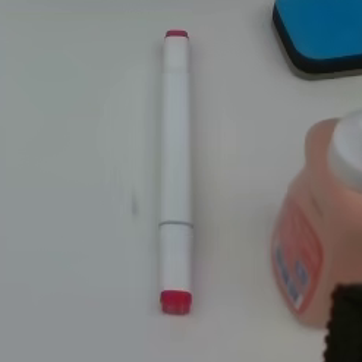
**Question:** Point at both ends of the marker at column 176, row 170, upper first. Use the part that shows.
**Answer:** column 176, row 31 and column 176, row 313

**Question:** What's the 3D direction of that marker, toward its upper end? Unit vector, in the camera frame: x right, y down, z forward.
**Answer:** (0.01, -0.82, 0.57)

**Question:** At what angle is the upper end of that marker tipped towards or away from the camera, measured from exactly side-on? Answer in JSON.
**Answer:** {"direction": "away", "degrees": 36}

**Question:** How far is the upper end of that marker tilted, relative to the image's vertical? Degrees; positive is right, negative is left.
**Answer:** 0

